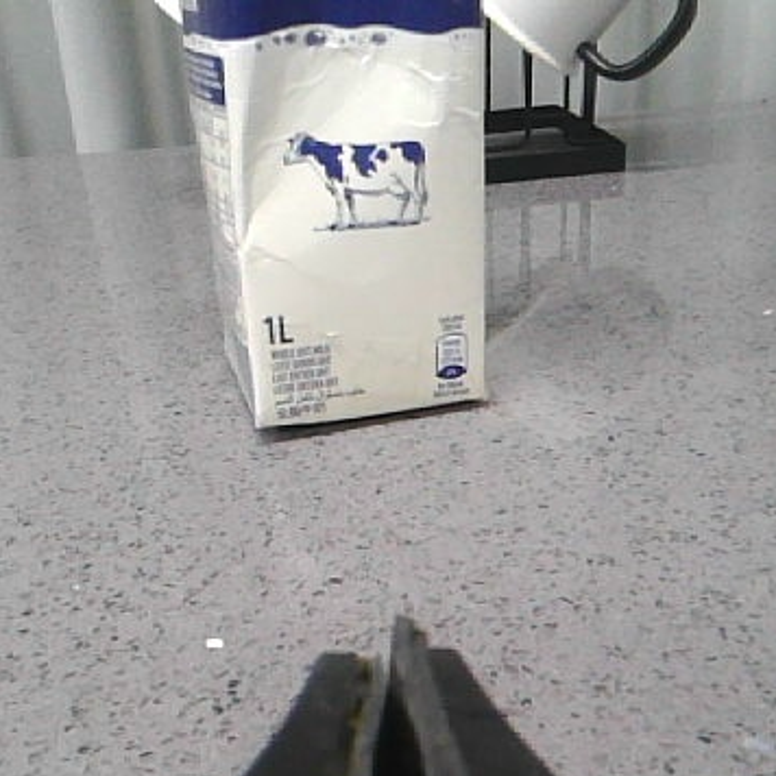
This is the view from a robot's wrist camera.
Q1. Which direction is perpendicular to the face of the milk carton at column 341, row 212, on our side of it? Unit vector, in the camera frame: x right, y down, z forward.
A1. [0.22, 0.38, -0.90]

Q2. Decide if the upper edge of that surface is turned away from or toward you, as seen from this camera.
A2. Toward me

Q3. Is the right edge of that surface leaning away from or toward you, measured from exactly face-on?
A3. Away from me

